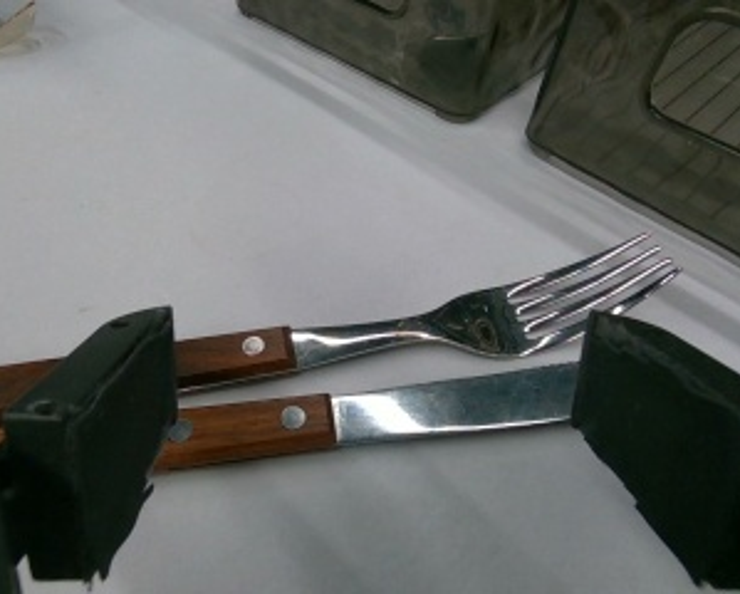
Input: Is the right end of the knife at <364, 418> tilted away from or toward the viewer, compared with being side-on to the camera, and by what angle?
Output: 13° away
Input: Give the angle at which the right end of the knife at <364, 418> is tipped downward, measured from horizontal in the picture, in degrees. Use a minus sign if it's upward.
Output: -6
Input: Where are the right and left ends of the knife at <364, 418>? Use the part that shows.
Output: <584, 393> and <153, 442>
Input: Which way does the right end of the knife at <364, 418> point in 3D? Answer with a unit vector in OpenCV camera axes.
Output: (0.97, -0.08, 0.22)
